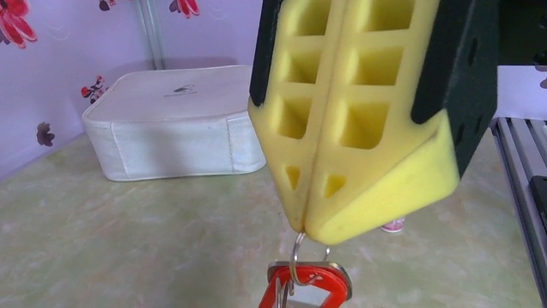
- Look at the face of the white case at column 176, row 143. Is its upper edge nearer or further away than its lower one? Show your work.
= Normal (right, down, forward): x=0.04, y=0.45, z=-0.89
Result: nearer
